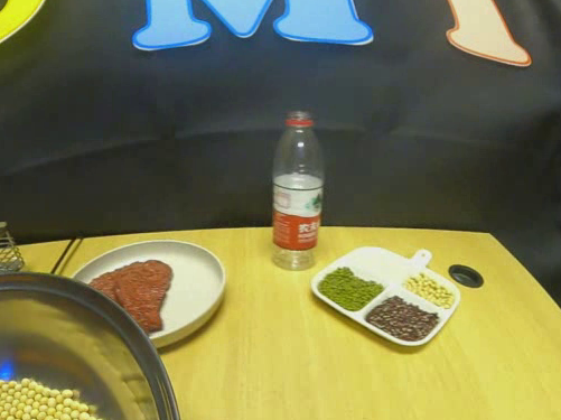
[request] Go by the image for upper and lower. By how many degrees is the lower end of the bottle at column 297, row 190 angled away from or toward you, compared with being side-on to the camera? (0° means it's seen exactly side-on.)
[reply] Away by 10 degrees.
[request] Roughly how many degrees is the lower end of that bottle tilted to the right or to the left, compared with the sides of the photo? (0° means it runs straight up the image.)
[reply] Left by 2 degrees.
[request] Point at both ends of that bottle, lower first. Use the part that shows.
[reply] column 293, row 269 and column 298, row 111
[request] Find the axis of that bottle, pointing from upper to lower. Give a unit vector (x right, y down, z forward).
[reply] [-0.03, 0.97, 0.22]
